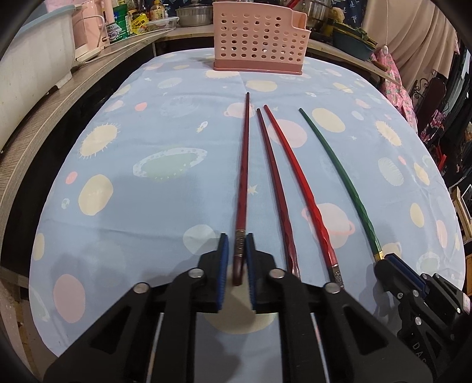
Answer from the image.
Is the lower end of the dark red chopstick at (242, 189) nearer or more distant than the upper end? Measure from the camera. nearer
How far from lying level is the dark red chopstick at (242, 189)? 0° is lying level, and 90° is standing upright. 0°
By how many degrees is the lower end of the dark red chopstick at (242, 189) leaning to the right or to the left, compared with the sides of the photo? left by 3°
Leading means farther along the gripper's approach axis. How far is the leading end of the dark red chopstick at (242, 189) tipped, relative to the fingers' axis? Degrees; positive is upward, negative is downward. 43
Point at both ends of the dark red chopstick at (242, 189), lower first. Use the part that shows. (236, 286) and (247, 92)
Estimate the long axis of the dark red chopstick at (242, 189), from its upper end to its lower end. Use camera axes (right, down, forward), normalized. [-0.07, 0.85, -0.52]
